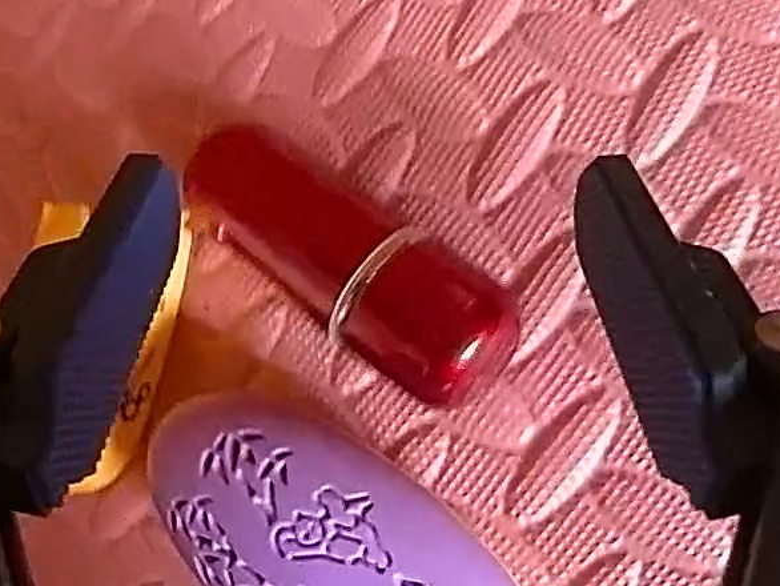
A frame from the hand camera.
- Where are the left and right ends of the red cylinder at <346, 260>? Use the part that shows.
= <203, 138> and <495, 375>
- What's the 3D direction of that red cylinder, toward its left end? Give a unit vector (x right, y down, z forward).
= [-0.71, -0.58, 0.41]
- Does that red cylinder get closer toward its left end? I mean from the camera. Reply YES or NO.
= NO
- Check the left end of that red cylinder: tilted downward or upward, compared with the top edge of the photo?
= up
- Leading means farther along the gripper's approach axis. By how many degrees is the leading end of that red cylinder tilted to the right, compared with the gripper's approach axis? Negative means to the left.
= -45
